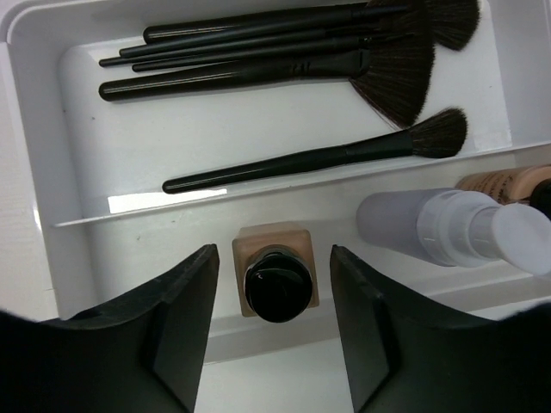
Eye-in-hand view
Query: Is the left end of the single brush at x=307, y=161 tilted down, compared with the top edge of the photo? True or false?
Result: True
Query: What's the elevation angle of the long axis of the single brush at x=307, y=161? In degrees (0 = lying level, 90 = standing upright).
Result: 1 degree
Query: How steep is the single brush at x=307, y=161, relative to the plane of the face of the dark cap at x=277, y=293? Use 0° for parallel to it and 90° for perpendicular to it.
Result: 2 degrees
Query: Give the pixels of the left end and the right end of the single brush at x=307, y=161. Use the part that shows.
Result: x=162, y=188 and x=467, y=132
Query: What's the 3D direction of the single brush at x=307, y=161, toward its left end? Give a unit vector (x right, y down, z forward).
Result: [-0.98, 0.19, -0.04]
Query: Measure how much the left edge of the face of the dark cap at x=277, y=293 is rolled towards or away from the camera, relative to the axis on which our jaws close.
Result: Towards by 2 degrees
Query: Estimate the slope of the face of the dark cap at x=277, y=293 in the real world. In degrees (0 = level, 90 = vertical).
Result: 3 degrees
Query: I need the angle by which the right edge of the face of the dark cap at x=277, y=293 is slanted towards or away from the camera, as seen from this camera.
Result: Away by 2 degrees
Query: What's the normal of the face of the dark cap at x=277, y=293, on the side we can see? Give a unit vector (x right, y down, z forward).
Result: [0.03, 0.05, -1.00]
